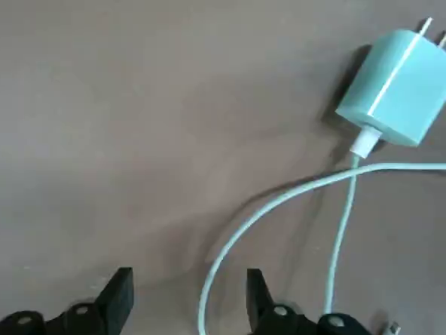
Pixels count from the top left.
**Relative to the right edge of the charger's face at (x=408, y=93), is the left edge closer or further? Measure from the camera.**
closer

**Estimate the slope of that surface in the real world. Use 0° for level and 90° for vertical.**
2°

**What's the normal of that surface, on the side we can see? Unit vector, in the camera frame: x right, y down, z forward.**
x=0.11, y=0.14, z=-0.98

